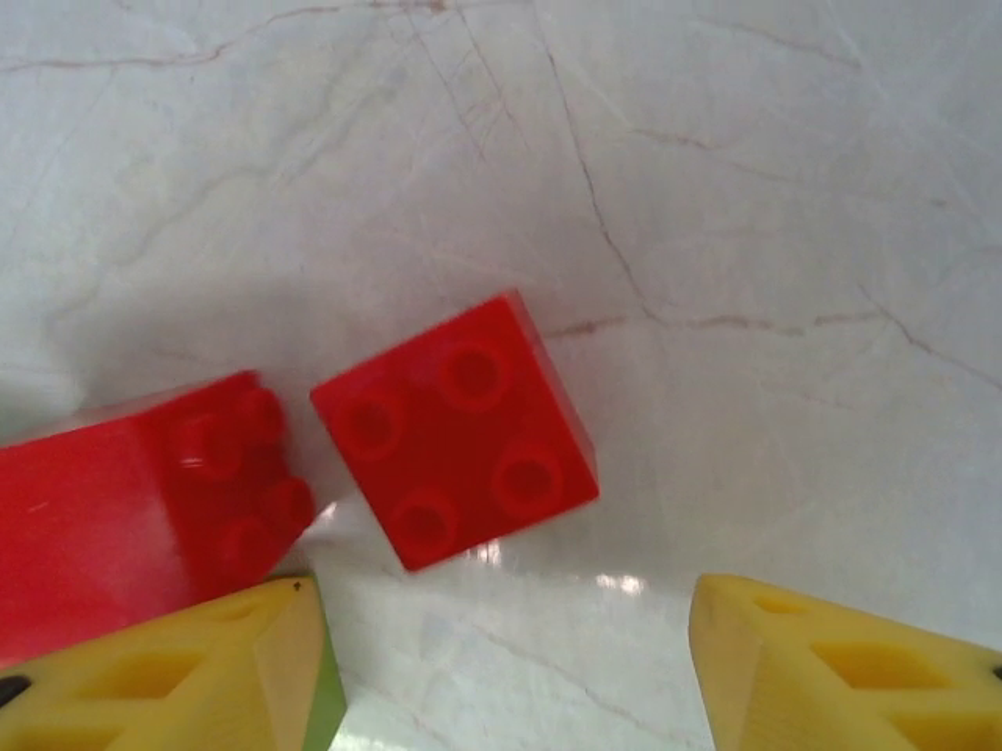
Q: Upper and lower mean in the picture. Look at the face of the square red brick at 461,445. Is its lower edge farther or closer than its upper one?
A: farther
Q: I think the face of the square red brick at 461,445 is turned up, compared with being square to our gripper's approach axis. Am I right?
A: yes
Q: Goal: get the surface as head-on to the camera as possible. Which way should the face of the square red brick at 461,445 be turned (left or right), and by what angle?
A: turn it 8° right
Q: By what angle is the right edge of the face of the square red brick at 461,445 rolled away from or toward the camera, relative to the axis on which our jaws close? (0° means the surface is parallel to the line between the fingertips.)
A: 4° toward
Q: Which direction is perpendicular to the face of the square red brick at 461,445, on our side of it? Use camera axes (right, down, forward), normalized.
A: [-0.07, 0.15, -0.99]
